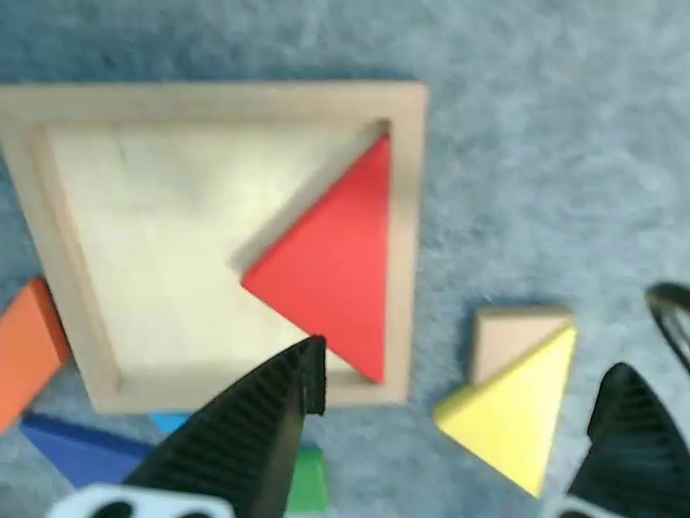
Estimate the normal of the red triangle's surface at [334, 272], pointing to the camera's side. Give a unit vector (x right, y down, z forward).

[0.03, 0.47, -0.88]

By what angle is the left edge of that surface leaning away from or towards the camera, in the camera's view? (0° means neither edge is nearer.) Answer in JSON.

{"direction": "towards", "degrees": 1}

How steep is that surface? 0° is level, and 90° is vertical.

1°.

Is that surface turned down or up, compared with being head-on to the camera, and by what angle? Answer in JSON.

{"direction": "down", "degrees": 30}

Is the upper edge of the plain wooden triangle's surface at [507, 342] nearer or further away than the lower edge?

Nearer.

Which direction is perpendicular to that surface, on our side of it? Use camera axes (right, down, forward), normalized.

[-0.02, 0.49, -0.87]

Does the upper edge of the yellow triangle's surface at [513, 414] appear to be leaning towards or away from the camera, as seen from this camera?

Towards.

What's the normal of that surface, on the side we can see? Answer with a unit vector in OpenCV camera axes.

[-0.02, 0.46, -0.89]

